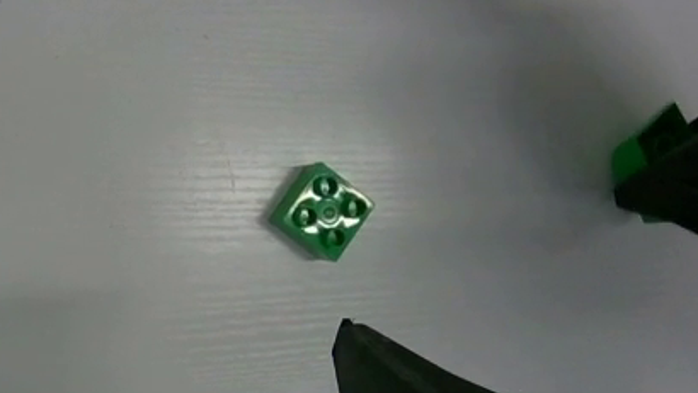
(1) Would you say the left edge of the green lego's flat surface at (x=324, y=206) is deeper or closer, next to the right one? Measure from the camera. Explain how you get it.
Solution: Normal (right, down, forward): [0.35, -0.04, -0.93]
Result: closer
